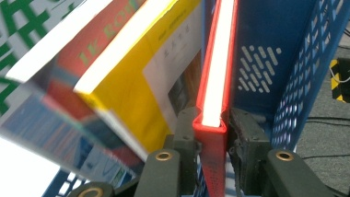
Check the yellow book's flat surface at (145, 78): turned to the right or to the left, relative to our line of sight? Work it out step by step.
Normal (right, down, forward): (0.83, 0.28, -0.47)
Result: To the right.

